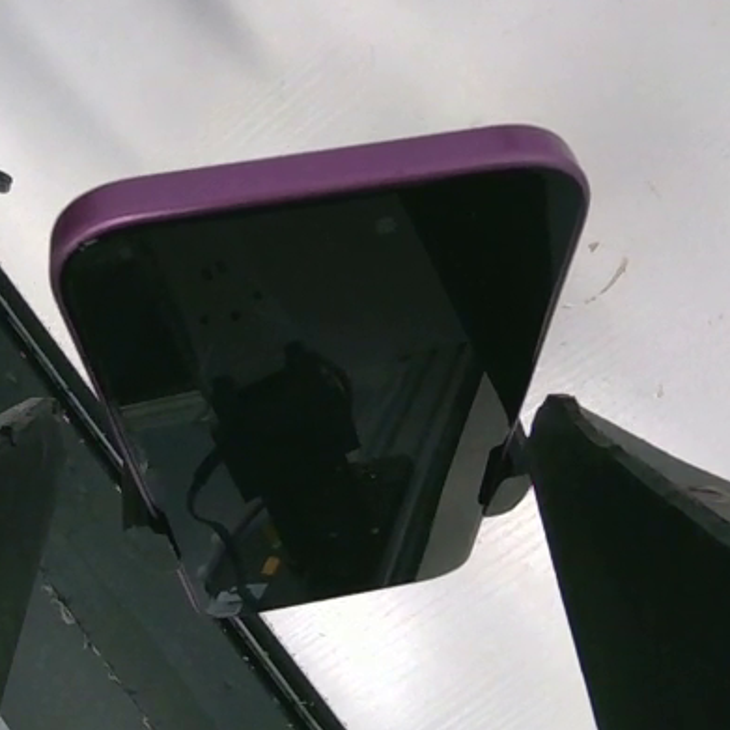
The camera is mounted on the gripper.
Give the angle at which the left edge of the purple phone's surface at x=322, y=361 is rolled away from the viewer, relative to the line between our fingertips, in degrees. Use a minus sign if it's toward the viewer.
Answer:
-8
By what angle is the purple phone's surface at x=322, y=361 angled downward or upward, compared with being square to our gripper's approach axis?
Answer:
1° down
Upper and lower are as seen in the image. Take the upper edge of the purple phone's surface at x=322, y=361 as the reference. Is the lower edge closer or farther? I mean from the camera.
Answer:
farther
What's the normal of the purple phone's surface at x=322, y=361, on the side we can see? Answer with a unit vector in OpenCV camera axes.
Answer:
(0.18, 0.81, -0.56)
